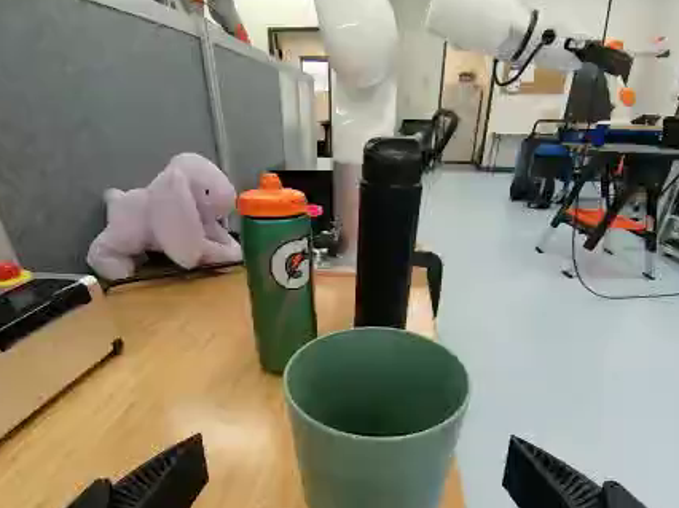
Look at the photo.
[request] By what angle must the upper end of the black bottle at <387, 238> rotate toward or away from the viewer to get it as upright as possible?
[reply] turn it away from the viewer by 4°
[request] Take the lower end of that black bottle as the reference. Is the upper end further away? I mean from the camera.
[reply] no
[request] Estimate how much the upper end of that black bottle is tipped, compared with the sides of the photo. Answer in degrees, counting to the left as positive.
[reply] -4
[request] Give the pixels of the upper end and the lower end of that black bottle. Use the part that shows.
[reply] <394, 135> and <381, 327>
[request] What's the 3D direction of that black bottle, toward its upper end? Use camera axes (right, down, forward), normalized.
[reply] (0.00, -0.93, -0.36)
